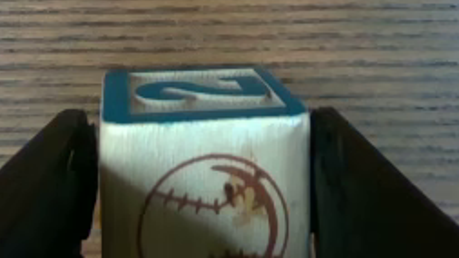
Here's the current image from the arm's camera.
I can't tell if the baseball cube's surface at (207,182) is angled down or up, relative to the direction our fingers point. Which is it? up
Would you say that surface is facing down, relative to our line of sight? yes
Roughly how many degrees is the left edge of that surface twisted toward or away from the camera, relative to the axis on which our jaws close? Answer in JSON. {"direction": "toward", "degrees": 6}
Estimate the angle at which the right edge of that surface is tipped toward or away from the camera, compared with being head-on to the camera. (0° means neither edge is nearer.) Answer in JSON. {"direction": "away", "degrees": 7}
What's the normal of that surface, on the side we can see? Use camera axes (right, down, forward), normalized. (0.14, 0.28, -0.95)
